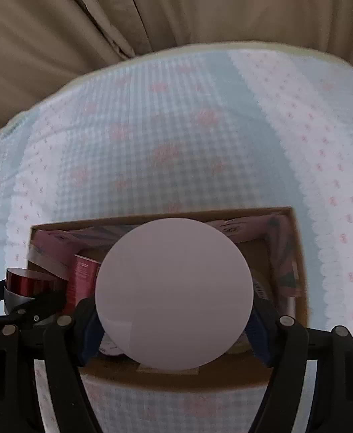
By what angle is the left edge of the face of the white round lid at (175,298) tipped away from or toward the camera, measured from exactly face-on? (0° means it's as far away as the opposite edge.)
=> 2 degrees away
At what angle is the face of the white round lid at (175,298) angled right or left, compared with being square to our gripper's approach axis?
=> 3 degrees left
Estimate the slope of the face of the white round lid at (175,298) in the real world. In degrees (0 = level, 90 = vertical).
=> 9 degrees
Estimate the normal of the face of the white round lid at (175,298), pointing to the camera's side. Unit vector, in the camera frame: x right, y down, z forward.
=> [-0.04, -0.34, -0.94]
